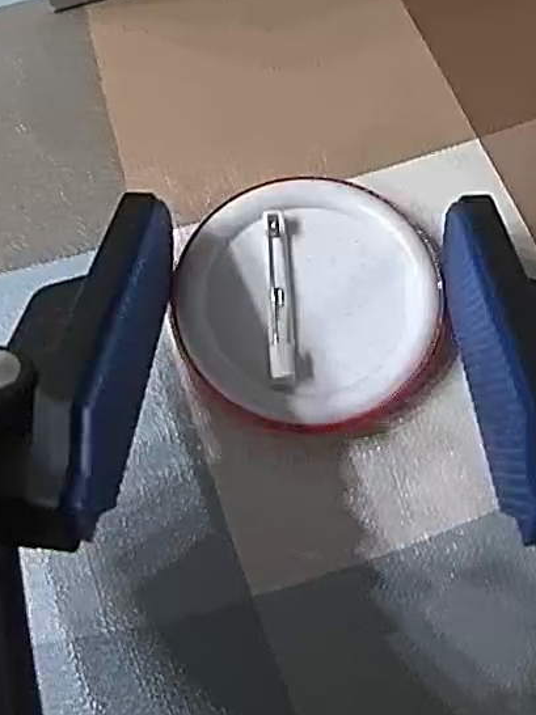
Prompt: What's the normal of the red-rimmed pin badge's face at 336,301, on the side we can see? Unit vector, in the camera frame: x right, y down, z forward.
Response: x=-0.02, y=-0.20, z=-0.98

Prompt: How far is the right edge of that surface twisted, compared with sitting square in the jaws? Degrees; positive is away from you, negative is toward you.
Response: 1

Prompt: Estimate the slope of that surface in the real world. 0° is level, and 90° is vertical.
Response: 5°.

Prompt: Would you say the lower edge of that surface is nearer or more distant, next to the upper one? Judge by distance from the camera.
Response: Nearer.

